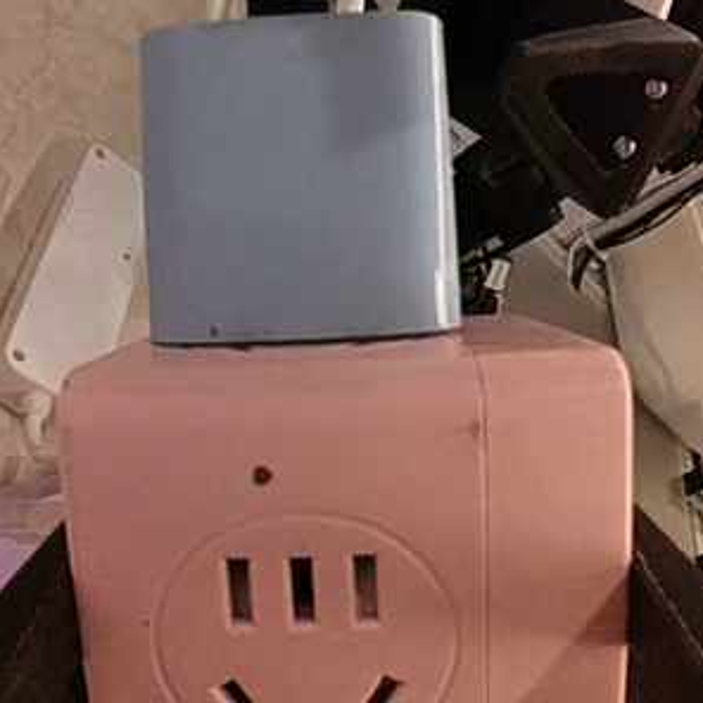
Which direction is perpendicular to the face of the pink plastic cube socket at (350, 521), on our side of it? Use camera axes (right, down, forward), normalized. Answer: (0.05, 0.09, -0.99)
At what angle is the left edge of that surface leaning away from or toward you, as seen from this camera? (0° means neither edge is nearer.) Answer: 3° toward
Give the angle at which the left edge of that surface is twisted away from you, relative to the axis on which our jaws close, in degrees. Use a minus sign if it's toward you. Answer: -3
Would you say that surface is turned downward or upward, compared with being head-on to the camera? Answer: down
